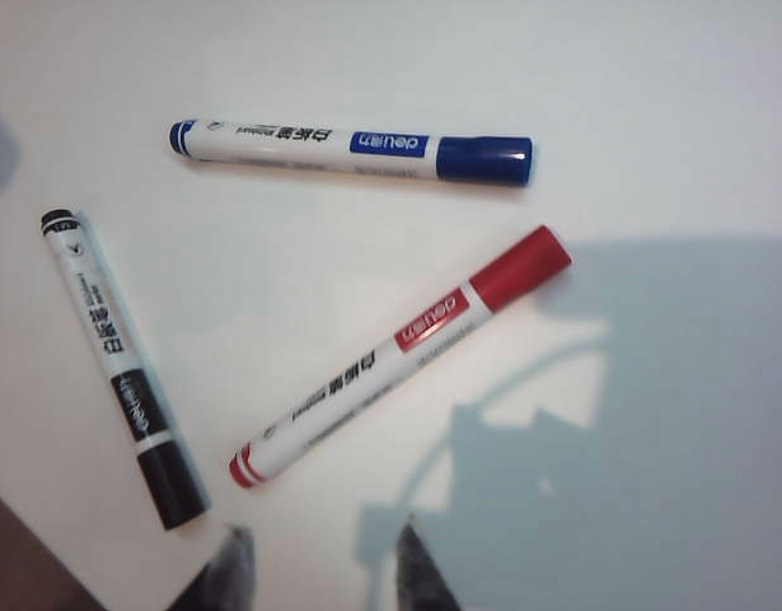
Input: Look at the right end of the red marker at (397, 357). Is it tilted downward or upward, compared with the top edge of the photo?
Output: Up
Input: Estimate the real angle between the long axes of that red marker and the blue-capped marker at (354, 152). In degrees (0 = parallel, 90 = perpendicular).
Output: 45 deg
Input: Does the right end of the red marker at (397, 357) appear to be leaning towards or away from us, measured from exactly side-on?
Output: Towards
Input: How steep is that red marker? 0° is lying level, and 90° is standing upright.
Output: 2 deg
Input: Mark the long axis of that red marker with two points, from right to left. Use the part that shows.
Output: (558, 242) and (233, 476)
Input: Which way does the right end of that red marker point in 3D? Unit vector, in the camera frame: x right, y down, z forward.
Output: [0.78, -0.58, -0.23]
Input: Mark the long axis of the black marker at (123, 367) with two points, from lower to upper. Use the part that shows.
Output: (187, 520) and (56, 209)
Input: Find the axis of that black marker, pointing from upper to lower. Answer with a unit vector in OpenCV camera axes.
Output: [0.47, 0.86, -0.21]
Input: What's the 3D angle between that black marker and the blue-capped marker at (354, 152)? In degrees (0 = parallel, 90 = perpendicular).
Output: 50 deg
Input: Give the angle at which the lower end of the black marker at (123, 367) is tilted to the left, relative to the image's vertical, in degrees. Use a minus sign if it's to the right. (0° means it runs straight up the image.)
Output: -23
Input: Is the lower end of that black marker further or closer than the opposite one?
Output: Closer
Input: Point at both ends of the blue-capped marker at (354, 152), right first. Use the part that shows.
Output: (530, 165) and (170, 136)
